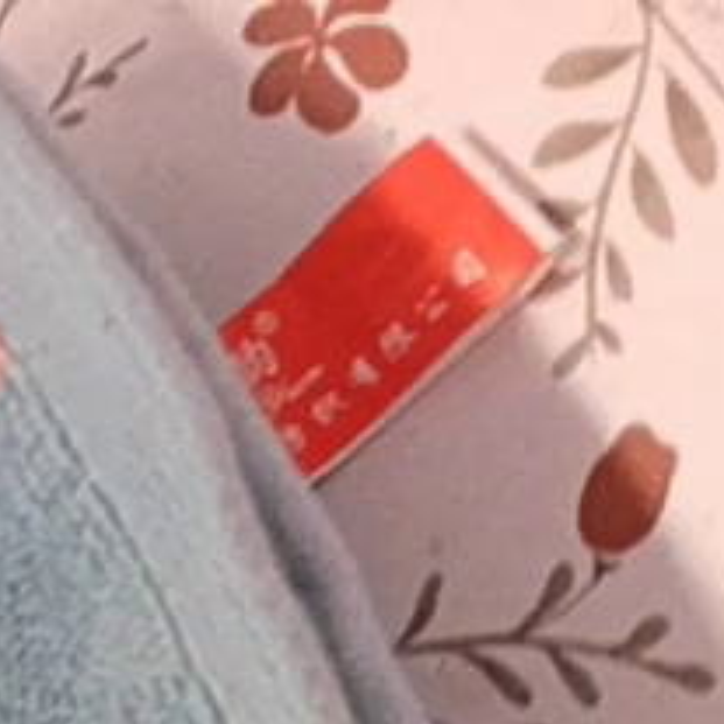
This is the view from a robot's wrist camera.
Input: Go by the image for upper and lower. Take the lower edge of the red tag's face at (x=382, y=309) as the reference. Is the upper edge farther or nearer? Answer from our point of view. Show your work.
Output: Normal (right, down, forward): [-0.44, -0.27, -0.86]
Result: Farther.
